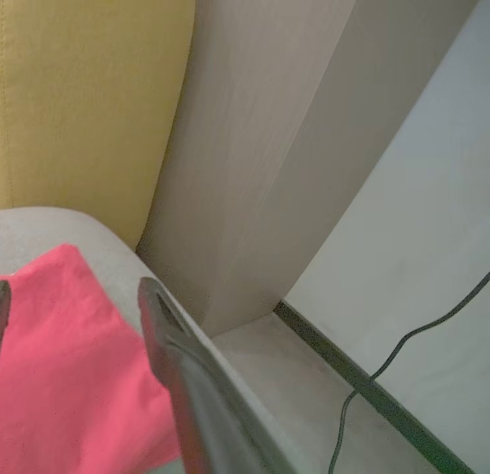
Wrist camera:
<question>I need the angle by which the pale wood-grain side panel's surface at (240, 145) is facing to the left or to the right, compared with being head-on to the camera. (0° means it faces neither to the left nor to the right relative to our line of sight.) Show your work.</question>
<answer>Normal (right, down, forward): x=-0.55, y=0.25, z=-0.80
Result: to the left by 34°</answer>
